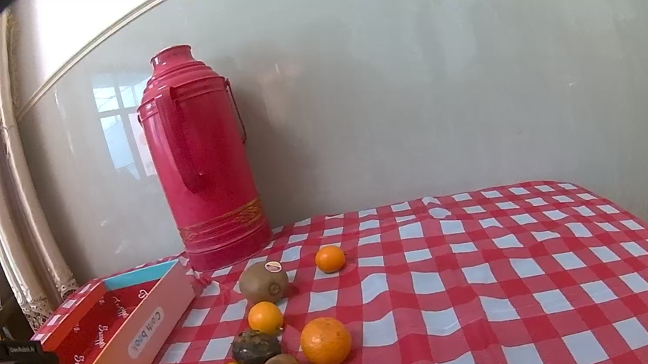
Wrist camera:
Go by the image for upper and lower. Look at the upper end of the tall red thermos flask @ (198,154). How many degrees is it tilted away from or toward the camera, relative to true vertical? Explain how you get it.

Ends: upper (169,47); lower (237,261)
Axis, lower to upper (right, down, forward): x=-0.22, y=-0.95, z=-0.22
Up: x=-0.24, y=-0.95, z=-0.21
Result: 1° toward.

